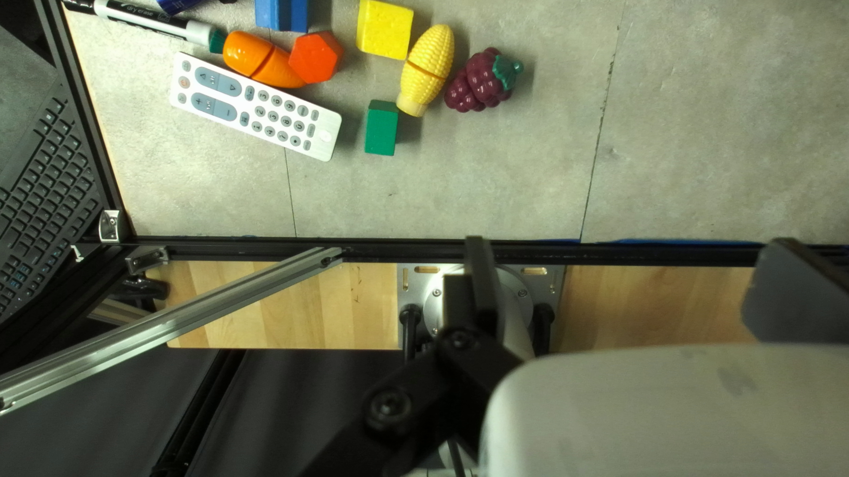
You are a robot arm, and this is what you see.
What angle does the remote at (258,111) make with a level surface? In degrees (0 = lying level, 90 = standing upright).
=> 2°
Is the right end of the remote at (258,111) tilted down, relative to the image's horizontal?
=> Yes
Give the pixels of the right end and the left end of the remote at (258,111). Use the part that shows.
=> (336,143) and (169,74)
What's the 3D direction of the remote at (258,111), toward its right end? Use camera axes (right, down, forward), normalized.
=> (0.92, 0.36, 0.16)
